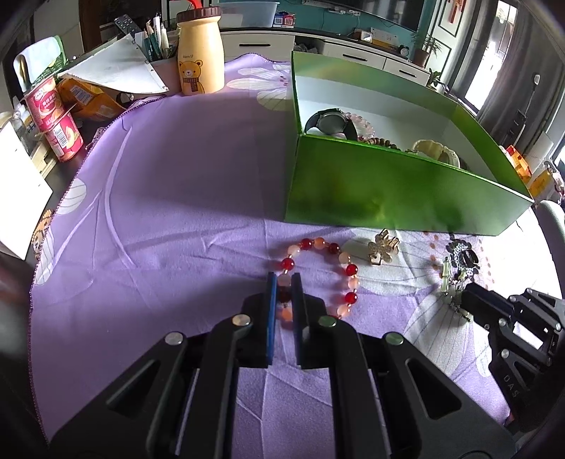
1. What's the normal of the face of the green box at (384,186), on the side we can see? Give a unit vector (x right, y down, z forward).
(-0.02, 0.86, -0.51)
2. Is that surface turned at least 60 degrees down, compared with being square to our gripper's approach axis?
no
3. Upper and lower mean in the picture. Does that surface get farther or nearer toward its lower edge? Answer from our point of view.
farther
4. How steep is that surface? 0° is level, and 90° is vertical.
90 degrees
